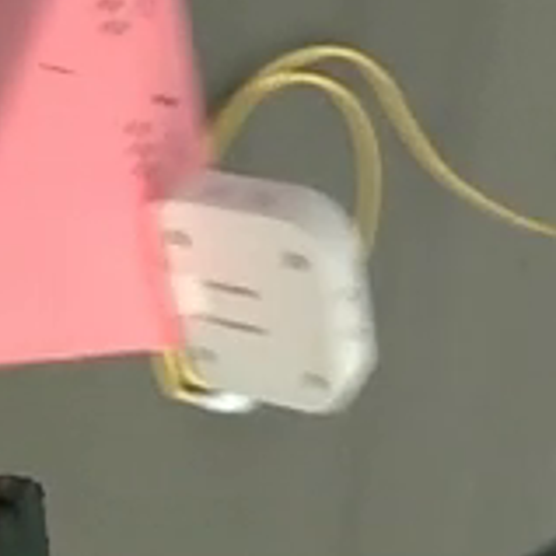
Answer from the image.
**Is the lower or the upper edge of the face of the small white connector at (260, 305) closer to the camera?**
Upper.

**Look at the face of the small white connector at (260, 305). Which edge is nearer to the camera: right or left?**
Right.

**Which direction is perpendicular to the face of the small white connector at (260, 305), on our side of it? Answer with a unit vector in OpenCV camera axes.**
x=-0.49, y=0.54, z=-0.68

